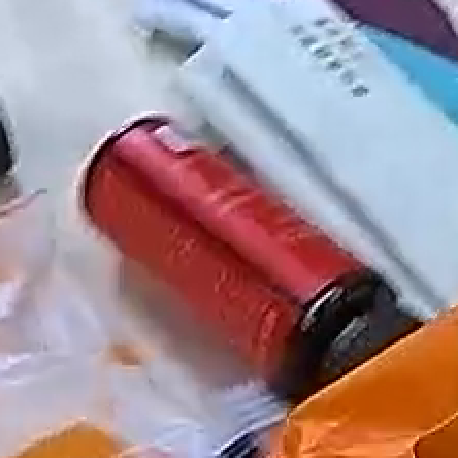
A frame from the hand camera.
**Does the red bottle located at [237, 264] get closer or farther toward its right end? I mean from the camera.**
Closer

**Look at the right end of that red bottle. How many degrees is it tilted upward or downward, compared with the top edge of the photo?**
Down by 40 degrees

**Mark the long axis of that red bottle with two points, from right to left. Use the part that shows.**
[376, 379] and [99, 147]

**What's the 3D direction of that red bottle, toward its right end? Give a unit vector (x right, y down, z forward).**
(0.65, 0.53, -0.55)

